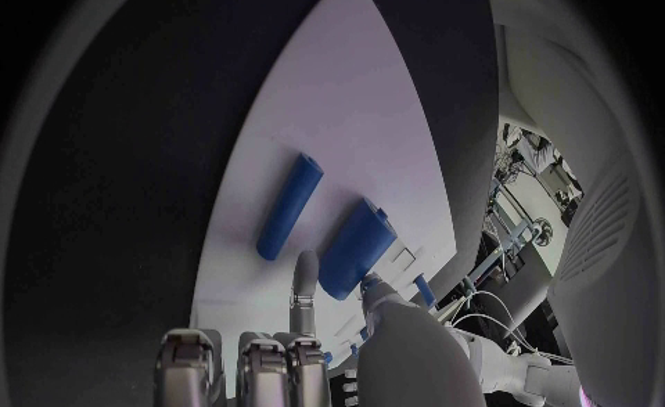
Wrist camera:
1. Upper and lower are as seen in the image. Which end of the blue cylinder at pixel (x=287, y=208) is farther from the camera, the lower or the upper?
The lower end
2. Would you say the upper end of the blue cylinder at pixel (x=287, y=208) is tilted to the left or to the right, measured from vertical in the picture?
To the right
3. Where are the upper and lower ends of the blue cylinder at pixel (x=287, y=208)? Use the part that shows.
(x=313, y=160) and (x=263, y=257)
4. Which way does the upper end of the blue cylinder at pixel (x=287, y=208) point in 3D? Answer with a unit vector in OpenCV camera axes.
(0.61, -0.77, -0.21)
